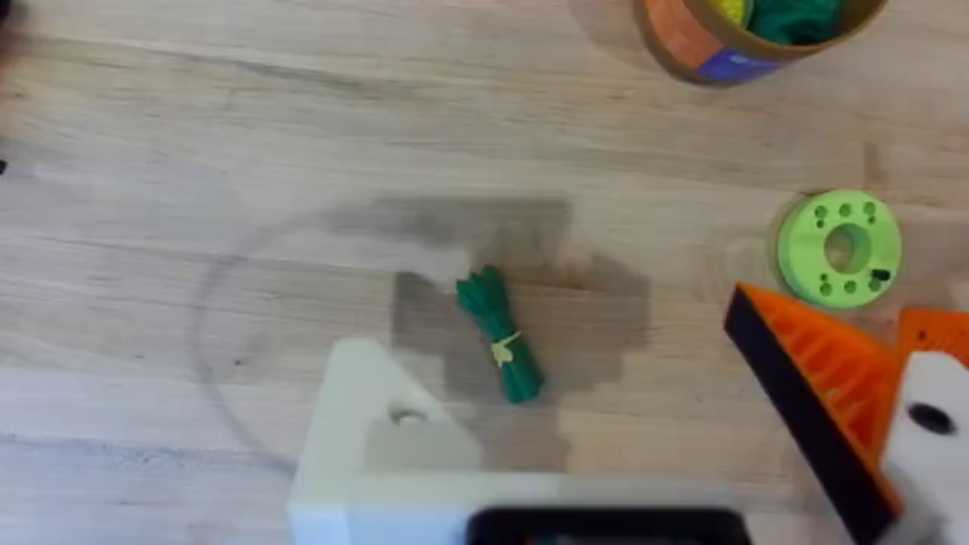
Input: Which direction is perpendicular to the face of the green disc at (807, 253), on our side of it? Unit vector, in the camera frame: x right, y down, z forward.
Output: (0.07, 0.00, -1.00)
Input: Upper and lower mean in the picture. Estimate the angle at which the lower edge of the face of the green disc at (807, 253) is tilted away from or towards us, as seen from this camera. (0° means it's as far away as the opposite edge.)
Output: 2 degrees towards.
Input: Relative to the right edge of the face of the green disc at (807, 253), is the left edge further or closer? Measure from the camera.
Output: Closer.
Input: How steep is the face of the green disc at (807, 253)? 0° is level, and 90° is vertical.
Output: 1 degree.
